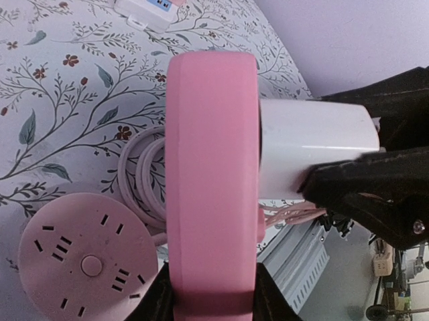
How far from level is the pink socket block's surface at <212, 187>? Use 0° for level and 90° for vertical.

46°

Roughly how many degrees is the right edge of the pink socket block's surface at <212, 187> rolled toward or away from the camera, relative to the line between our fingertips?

Toward by 3°

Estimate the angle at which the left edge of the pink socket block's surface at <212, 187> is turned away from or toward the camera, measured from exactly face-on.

Away by 4°

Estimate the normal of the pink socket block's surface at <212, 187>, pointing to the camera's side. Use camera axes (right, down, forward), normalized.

x=-0.05, y=0.01, z=-1.00

